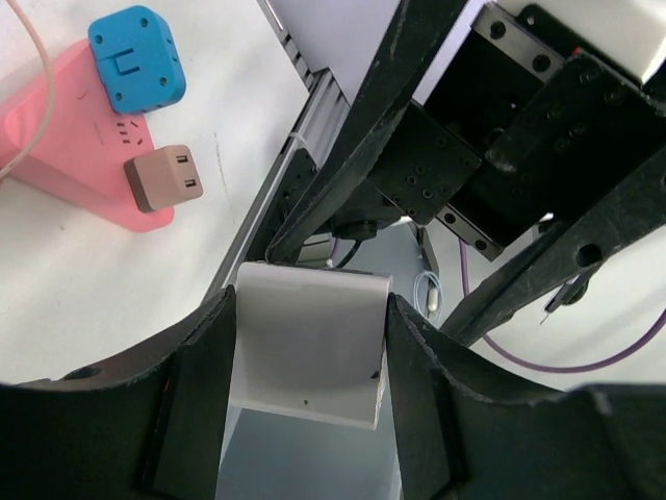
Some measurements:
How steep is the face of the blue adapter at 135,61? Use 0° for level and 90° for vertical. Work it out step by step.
Normal (right, down, forward): [-0.10, 0.23, -0.97]
Up: [0.85, -0.12, -0.51]
Result: 67°
